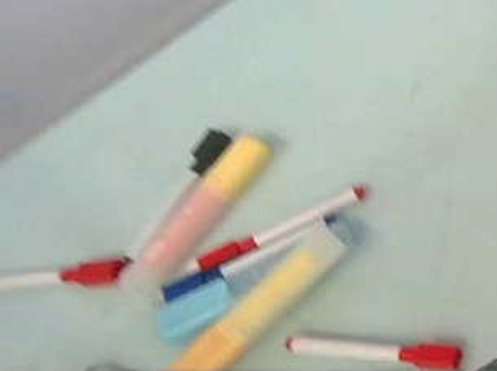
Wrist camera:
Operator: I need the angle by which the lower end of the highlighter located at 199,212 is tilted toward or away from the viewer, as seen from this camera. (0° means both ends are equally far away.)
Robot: toward by 4°
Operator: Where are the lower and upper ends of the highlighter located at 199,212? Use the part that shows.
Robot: 133,291 and 260,141
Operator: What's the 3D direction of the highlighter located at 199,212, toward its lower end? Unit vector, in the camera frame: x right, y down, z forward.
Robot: x=-0.57, y=0.81, z=-0.13
